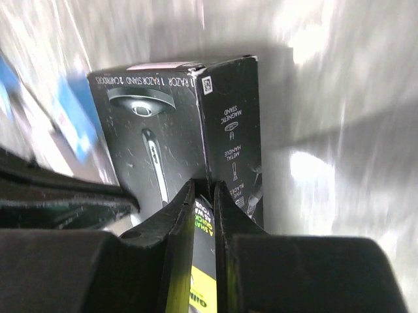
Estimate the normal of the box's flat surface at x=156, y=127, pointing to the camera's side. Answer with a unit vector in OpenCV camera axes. [-0.65, 0.41, -0.64]
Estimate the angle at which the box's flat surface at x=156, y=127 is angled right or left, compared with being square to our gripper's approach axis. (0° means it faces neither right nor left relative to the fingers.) Left by 40 degrees
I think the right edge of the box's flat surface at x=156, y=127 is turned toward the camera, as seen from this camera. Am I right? Yes
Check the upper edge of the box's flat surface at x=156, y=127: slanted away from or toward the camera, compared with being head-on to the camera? Toward the camera
